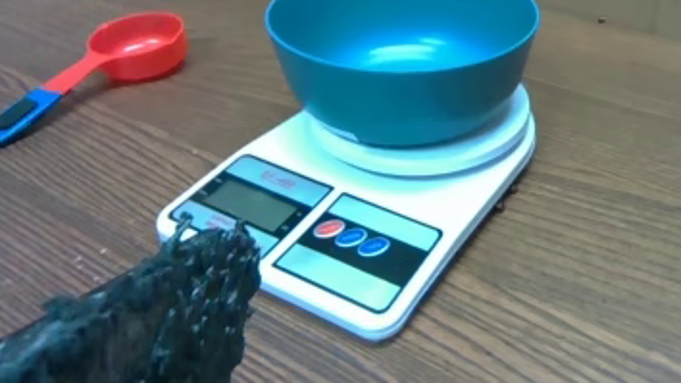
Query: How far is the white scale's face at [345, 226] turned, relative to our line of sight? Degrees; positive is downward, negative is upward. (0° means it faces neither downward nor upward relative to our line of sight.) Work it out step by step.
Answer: Normal (right, down, forward): [-0.15, -0.71, -0.69]
Result: -43
